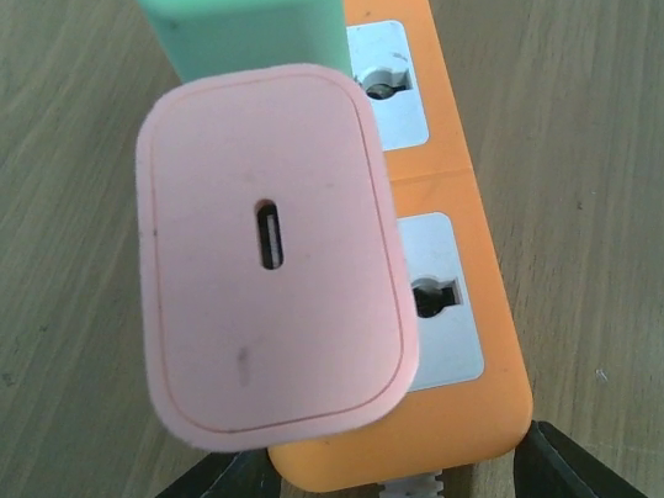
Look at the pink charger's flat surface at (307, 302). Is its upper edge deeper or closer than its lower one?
deeper

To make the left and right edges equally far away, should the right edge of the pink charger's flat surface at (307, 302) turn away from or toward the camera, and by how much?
turn it away from the camera by 7 degrees

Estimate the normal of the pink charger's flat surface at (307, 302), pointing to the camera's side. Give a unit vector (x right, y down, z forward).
(-0.07, -0.32, -0.94)

